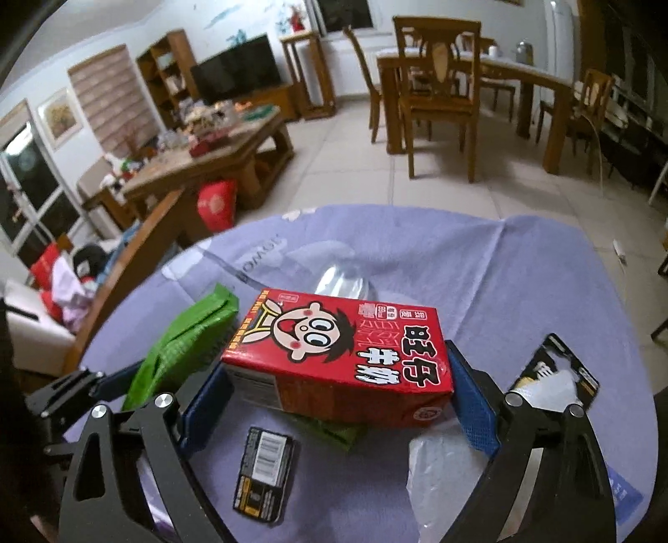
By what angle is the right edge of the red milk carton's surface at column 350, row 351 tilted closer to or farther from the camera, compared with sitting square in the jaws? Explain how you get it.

Normal (right, down, forward): [0.06, -0.83, -0.56]
Line between the fingertips: [1.00, 0.00, 0.00]
Result: 3° farther

